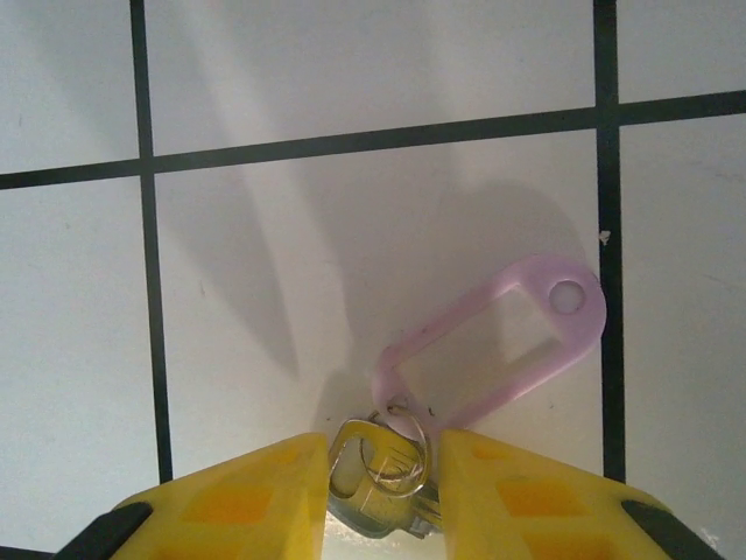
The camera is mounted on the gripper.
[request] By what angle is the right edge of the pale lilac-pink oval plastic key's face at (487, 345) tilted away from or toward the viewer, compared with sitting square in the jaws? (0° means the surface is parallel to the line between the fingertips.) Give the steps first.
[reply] Normal (right, down, forward): (-0.25, 0.04, -0.97)
Line between the fingertips: (1.00, -0.02, -0.01)
Result: toward by 14°
